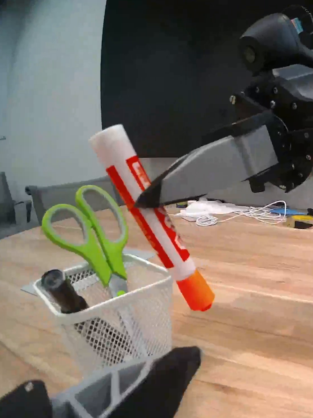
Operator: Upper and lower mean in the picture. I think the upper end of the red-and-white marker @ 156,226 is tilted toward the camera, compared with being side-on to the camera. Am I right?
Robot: yes
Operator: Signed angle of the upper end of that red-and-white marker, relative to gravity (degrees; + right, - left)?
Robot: -24
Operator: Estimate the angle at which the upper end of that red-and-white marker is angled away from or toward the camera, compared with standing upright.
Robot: 1 deg toward the camera
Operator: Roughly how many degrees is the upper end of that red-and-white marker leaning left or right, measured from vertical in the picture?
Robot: 31 deg left
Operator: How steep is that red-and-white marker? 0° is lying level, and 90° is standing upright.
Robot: 66 deg
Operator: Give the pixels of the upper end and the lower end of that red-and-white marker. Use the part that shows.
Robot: 101,130 and 208,308
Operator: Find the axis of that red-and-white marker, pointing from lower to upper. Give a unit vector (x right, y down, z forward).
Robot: [-0.48, -0.86, -0.16]
